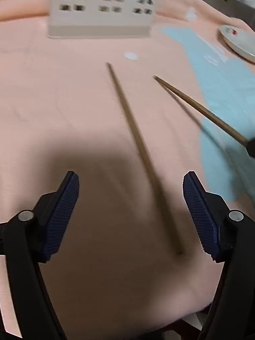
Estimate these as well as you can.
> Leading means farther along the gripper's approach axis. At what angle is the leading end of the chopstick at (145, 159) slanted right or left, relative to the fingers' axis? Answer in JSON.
{"direction": "left", "degrees": 20}
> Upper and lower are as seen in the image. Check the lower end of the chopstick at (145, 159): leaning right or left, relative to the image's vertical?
Right
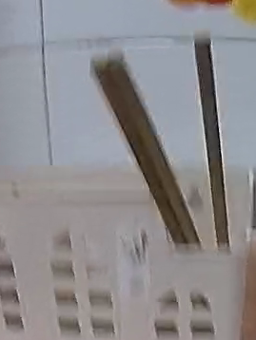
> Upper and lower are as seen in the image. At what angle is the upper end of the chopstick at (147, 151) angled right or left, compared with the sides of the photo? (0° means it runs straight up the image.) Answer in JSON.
{"direction": "left", "degrees": 24}
